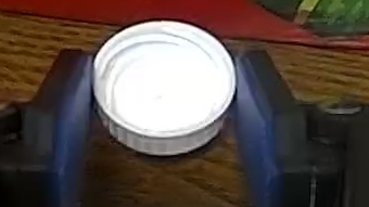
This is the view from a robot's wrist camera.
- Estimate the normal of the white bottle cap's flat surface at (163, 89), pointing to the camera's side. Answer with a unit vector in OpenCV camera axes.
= [-0.05, -0.57, -0.82]
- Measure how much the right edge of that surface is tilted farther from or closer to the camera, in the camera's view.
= 5 degrees closer
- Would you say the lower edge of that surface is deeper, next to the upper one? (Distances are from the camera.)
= No
